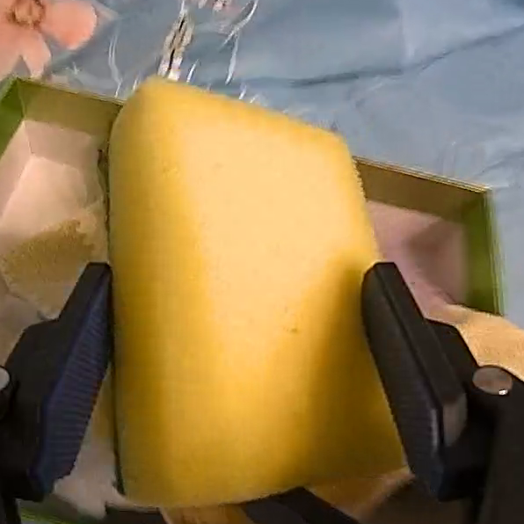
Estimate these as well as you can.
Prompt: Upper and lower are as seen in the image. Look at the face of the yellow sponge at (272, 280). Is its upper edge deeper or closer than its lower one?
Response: deeper

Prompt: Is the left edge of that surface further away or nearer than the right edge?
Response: nearer

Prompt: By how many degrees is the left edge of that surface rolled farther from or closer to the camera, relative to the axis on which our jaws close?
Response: 28° closer

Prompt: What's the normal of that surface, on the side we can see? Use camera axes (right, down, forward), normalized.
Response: x=0.51, y=-0.24, z=-0.83

